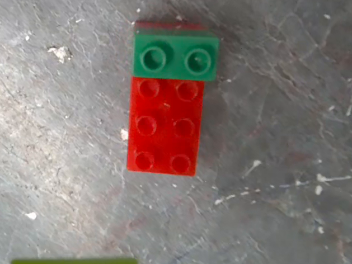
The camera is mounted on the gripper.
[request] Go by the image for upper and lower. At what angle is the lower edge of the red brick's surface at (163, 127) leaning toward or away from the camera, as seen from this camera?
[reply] 23 degrees away from the camera.
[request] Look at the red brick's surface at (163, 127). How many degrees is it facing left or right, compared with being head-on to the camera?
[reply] 6 degrees right.
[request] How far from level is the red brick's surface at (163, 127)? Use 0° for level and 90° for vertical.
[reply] 3 degrees.
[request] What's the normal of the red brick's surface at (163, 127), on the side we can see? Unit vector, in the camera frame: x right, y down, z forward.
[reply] [0.12, 0.39, -0.91]
